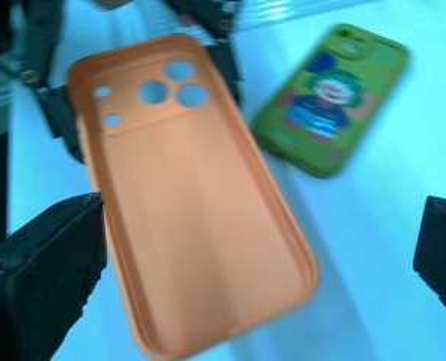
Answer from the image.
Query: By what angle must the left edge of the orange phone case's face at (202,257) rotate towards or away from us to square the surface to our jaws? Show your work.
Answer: Normal (right, down, forward): x=0.01, y=-0.37, z=-0.93
Line between the fingertips: x=1.00, y=0.01, z=-0.01
Result: turn it away from us by 1°
